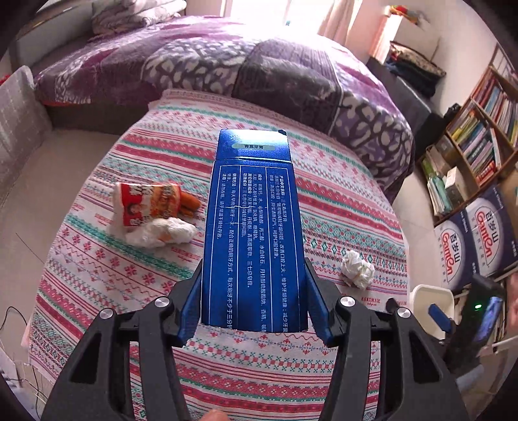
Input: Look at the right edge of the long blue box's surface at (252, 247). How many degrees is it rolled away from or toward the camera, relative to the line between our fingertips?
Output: away by 2°
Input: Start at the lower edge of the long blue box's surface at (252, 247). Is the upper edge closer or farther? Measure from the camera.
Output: farther
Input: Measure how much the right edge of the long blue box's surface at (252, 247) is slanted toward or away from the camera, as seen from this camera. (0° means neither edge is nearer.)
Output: away by 2°
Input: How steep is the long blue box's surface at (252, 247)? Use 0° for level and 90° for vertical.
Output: 9°
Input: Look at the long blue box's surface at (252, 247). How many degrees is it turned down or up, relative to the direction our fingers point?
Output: up by 39°
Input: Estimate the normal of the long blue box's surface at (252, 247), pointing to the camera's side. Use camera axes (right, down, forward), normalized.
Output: (0.07, -0.42, -0.91)
